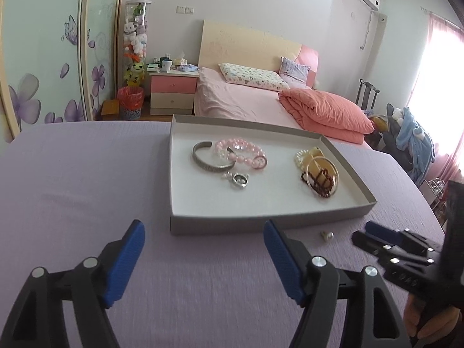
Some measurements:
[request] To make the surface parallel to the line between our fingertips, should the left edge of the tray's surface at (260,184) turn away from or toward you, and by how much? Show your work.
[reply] Normal (right, down, forward): (0.24, -0.71, -0.66)
Line between the fingertips: (0.99, 0.01, 0.15)
Result: Turn it away from me by 8 degrees.
